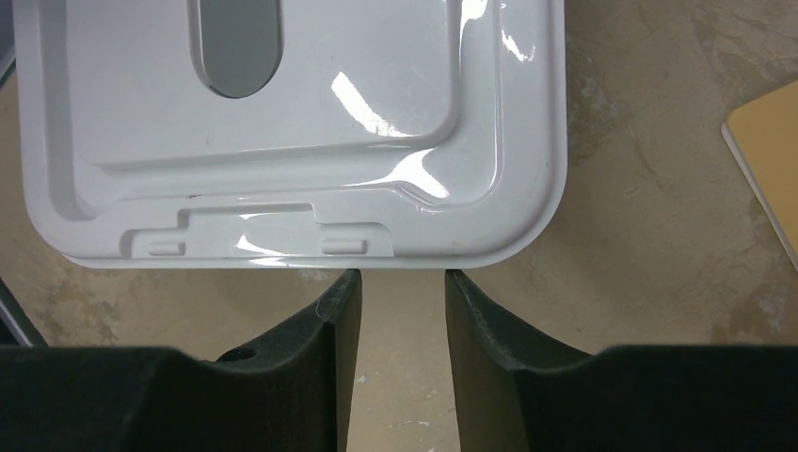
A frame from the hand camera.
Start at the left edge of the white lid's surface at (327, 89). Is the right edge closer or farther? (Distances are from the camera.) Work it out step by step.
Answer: Normal (right, down, forward): (-0.25, 0.07, -0.97)
Result: Closer
